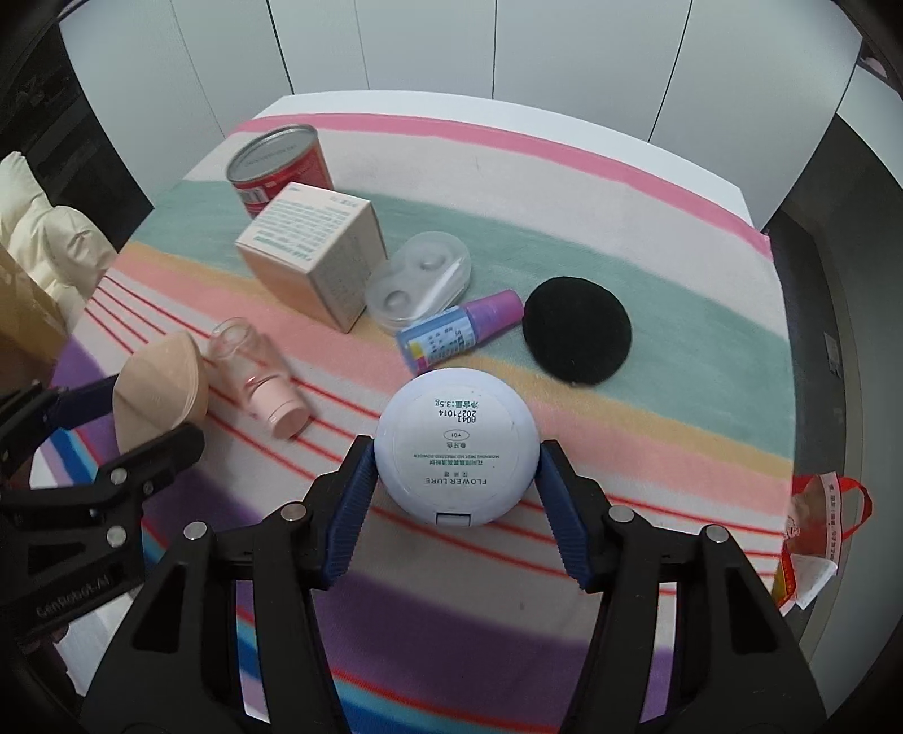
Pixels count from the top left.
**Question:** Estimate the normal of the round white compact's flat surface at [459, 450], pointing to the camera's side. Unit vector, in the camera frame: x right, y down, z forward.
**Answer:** [-0.03, -0.41, -0.91]

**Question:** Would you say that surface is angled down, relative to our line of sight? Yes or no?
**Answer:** no

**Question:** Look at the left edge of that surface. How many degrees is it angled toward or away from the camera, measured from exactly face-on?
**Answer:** away by 1 deg

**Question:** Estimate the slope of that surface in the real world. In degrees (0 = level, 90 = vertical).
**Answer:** 2 deg

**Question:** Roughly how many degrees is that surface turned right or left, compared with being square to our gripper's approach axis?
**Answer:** left by 2 deg

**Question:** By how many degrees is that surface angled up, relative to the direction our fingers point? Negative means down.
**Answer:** 41

